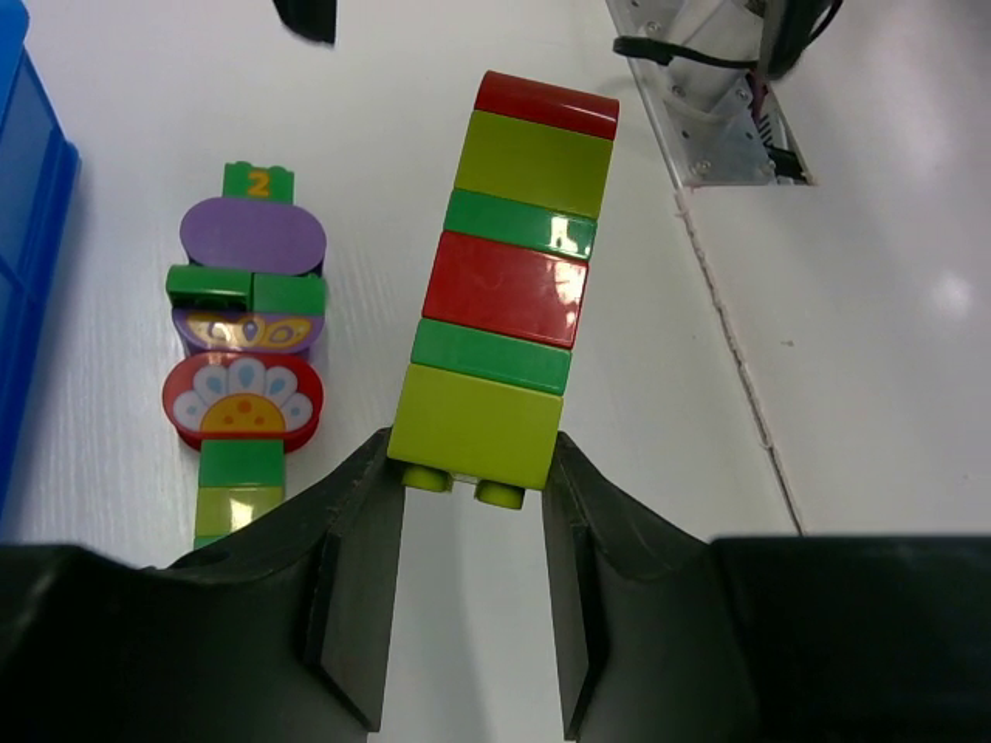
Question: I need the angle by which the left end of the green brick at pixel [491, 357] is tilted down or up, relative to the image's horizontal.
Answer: 14° up

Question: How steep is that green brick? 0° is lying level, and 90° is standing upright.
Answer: 13°

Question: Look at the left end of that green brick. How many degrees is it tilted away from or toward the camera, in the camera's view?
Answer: 1° away

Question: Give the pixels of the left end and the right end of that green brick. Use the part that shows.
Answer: [415, 339] and [567, 375]

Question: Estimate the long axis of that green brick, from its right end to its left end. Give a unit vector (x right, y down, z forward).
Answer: (-0.97, -0.23, 0.01)

